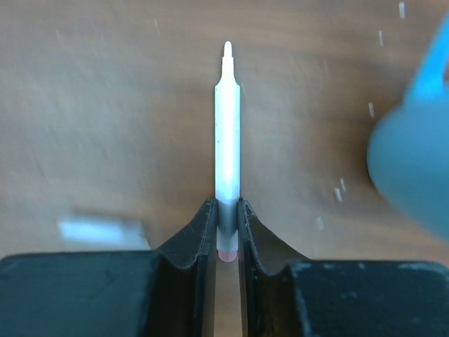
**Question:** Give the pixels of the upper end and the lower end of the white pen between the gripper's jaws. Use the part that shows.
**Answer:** 226,41 and 227,261

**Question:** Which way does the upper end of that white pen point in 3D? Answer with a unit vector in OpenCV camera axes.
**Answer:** [0.00, -1.00, -0.04]

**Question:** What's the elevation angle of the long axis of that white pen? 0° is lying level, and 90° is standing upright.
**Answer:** 6°

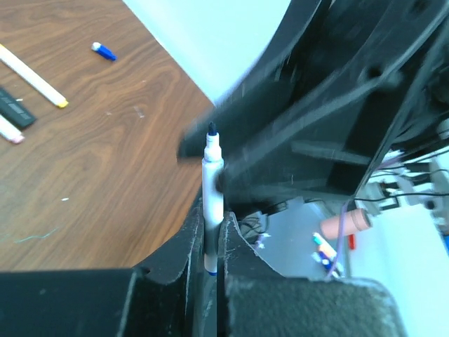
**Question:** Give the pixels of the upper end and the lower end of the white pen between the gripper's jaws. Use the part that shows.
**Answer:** 211,123 and 212,275

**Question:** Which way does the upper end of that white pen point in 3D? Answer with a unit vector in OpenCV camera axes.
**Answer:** [0.02, -0.90, -0.43]

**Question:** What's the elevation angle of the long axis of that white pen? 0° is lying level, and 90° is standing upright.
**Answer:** 39°

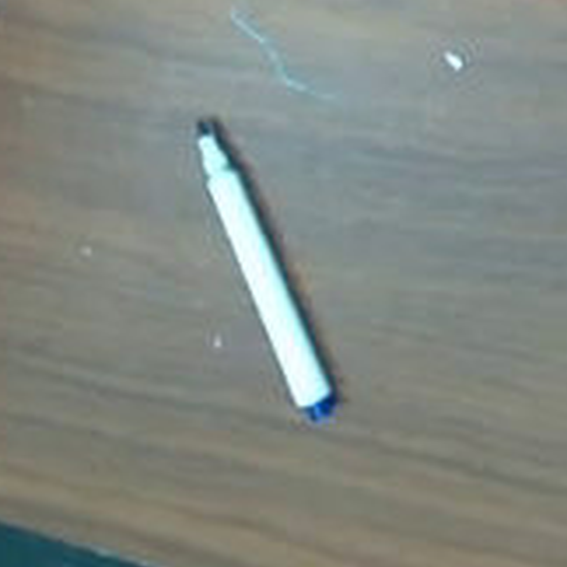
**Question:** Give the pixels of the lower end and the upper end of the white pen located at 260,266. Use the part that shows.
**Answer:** 324,419 and 199,121

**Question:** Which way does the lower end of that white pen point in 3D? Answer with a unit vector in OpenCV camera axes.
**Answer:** [0.41, 0.91, 0.07]

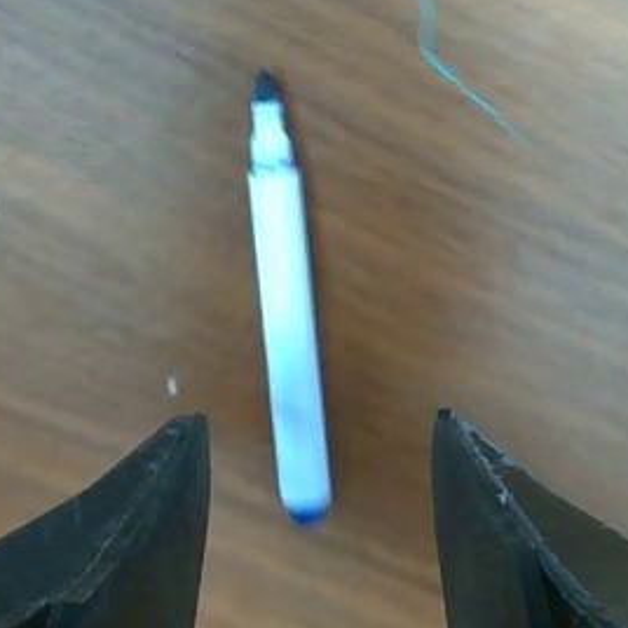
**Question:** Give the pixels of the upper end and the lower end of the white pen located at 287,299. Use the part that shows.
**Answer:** 264,71 and 309,523

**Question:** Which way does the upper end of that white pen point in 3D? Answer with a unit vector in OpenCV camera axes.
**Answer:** [-0.08, -0.94, -0.34]

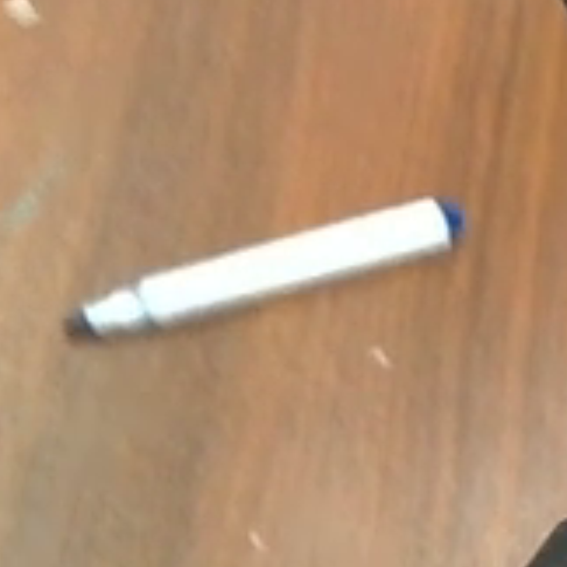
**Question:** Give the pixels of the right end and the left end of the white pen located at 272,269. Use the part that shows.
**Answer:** 461,216 and 67,327

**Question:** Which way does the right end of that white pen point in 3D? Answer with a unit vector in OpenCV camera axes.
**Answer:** [0.94, -0.28, 0.20]

